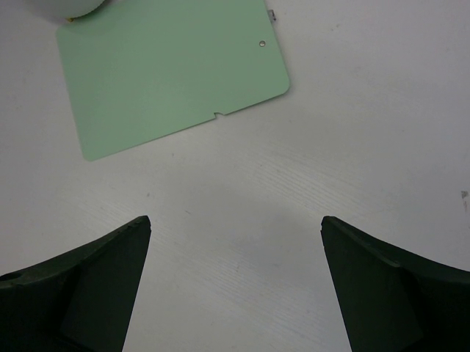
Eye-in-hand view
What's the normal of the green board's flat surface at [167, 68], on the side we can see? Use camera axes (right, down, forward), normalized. [-0.17, -0.08, -0.98]
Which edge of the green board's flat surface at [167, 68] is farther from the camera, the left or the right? The left edge
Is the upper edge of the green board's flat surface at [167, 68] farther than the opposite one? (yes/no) Yes
